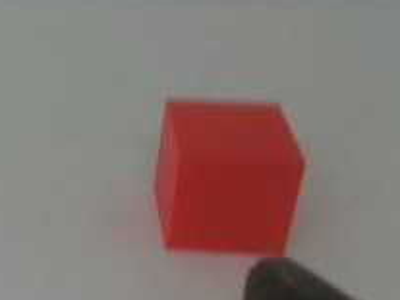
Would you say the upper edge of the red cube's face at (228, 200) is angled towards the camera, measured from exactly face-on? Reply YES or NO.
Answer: YES
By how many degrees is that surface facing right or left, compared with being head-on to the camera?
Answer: 12° right
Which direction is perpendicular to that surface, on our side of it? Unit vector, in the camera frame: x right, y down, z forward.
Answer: x=0.14, y=0.55, z=-0.82
